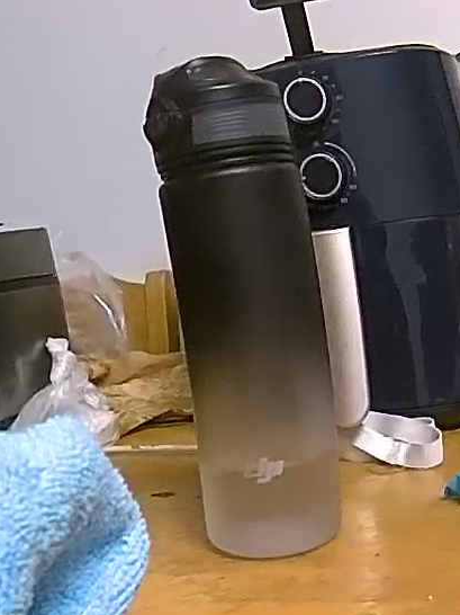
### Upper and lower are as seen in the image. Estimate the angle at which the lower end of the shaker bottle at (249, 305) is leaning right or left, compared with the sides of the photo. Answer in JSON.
{"direction": "right", "degrees": 10}

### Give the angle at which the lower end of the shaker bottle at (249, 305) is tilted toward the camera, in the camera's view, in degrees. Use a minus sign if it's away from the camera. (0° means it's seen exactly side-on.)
-5

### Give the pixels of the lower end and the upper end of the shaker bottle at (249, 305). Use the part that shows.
(281, 556) and (196, 58)

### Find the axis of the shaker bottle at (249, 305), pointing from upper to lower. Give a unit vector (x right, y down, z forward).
(0.16, 0.98, 0.07)

